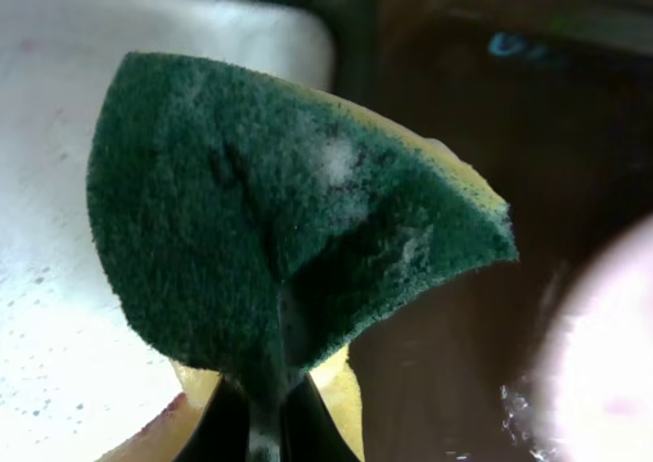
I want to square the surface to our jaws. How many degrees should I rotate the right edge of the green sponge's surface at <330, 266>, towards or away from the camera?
turn it away from the camera by 2 degrees
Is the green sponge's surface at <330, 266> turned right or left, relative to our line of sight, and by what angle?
right by 6 degrees
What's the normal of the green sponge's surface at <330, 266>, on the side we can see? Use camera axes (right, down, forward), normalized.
[0.09, -0.03, -1.00]
